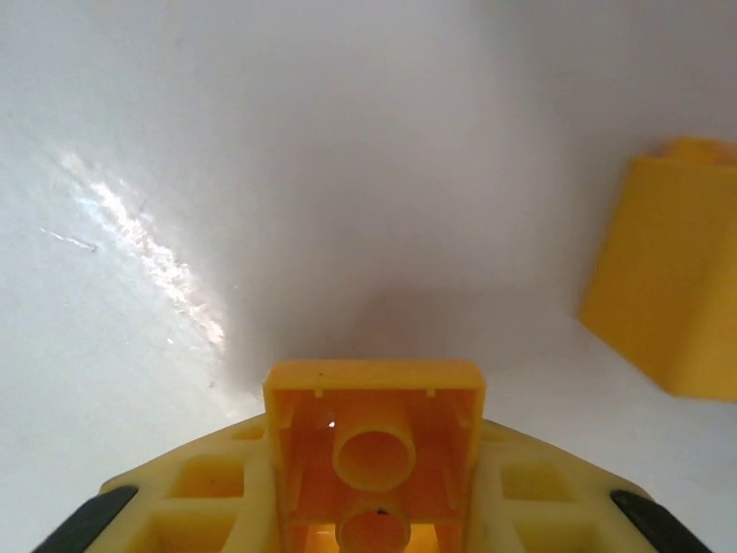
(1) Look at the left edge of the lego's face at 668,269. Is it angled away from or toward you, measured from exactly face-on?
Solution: Away.
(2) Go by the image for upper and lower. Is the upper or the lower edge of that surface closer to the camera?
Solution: Lower.
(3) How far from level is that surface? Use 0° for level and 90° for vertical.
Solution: 90°.
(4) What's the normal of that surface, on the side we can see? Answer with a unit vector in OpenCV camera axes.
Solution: x=-0.98, y=-0.11, z=-0.14
